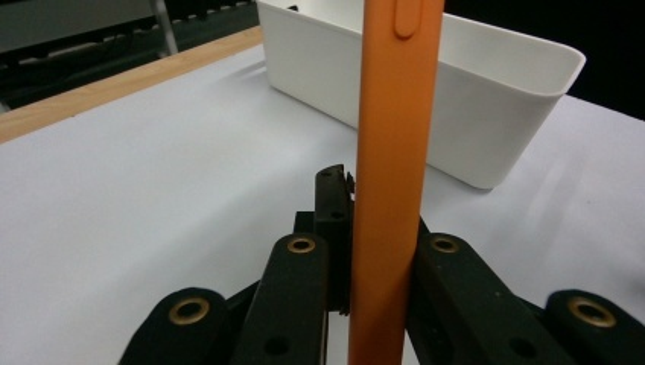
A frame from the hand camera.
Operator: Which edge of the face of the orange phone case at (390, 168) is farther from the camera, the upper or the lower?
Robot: Lower
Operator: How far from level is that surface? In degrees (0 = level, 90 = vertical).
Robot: 62°
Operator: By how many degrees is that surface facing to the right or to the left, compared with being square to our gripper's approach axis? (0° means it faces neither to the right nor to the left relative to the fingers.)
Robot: Left by 3°
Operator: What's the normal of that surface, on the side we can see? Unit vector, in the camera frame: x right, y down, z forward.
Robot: (-0.04, 0.29, -0.96)
